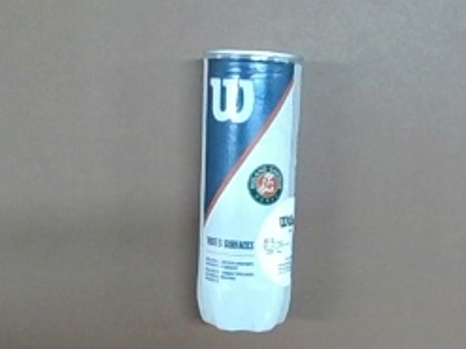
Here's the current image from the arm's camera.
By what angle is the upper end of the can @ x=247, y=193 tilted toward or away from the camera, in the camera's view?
toward the camera by 6°
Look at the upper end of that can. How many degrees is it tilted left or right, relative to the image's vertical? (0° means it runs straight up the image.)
right by 2°
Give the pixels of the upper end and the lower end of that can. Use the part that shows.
x=252, y=50 and x=243, y=330
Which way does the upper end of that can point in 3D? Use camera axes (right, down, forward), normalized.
[0.03, -1.00, -0.08]
